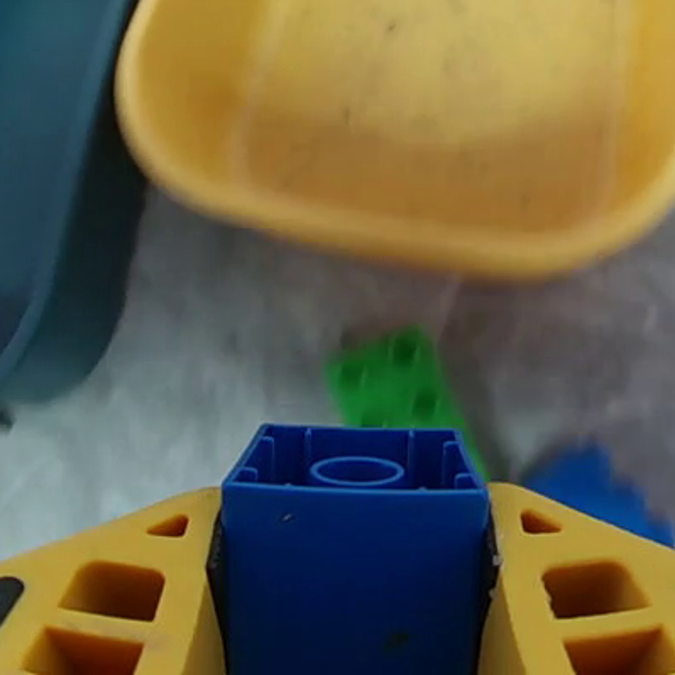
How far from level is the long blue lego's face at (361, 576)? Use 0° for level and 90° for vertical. 18°
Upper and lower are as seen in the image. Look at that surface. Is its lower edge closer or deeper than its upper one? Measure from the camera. deeper
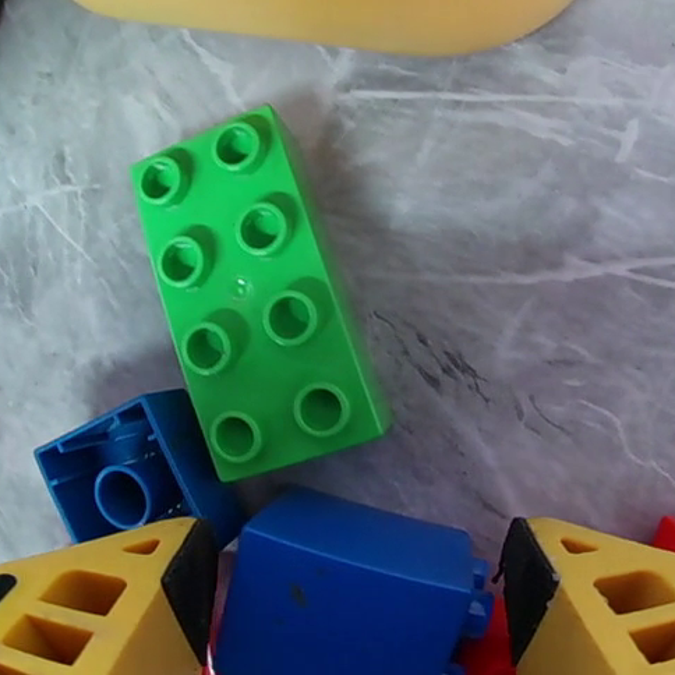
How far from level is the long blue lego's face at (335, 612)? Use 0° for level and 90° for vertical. 2°
